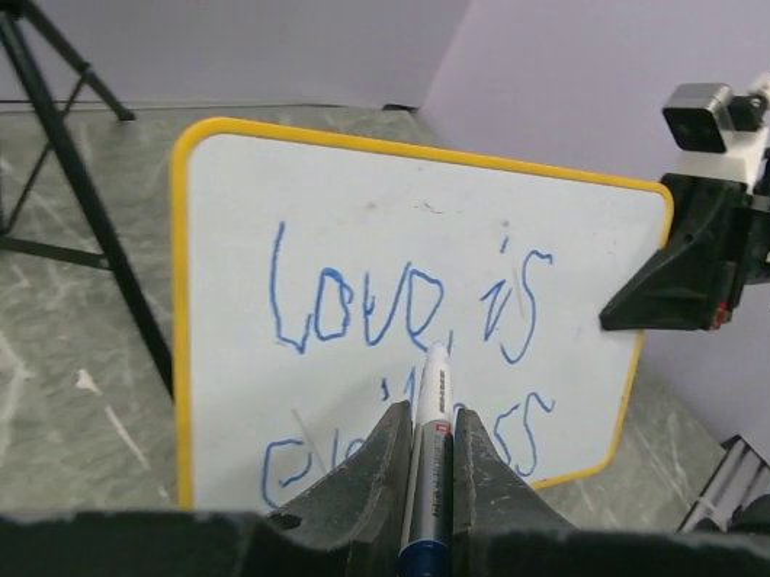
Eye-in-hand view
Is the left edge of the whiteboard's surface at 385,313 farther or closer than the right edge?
closer
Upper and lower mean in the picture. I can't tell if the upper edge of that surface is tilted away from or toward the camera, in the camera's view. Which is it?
toward the camera
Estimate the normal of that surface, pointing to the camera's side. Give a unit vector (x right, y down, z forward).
[0.44, 0.24, -0.87]
